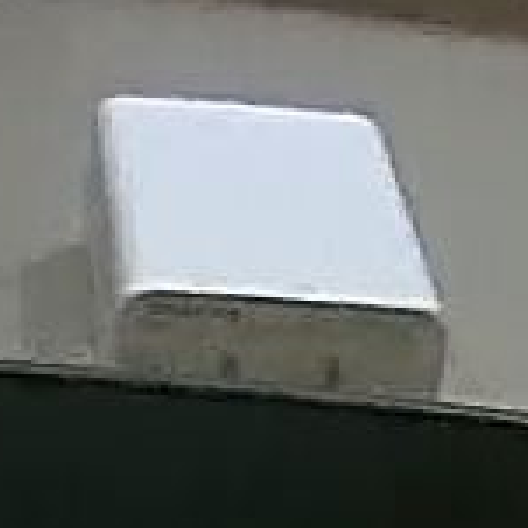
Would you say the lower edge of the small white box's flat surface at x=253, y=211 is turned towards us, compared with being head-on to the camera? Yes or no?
Yes.
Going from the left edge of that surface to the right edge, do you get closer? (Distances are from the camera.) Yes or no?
No.
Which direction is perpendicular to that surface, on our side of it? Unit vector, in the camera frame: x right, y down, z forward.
(0.14, -0.84, -0.52)
